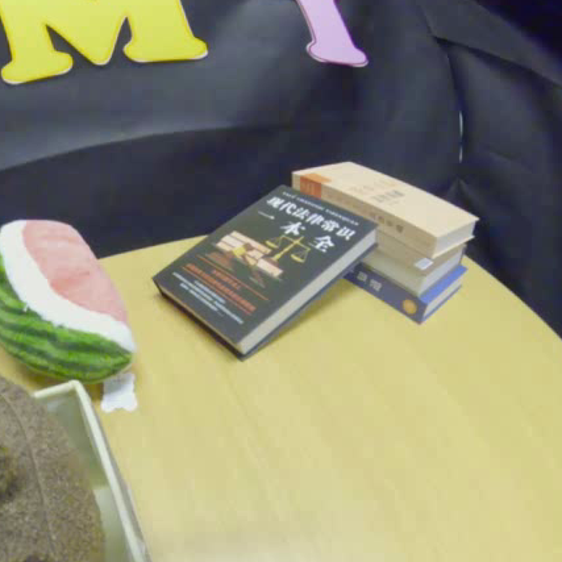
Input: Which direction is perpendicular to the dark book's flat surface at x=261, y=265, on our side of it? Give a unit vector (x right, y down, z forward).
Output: [-0.13, -0.64, -0.76]
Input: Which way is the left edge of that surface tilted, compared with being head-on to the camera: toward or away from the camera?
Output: Away.
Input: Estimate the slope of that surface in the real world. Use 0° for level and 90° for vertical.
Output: 22°.
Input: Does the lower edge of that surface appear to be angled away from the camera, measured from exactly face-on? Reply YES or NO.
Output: NO
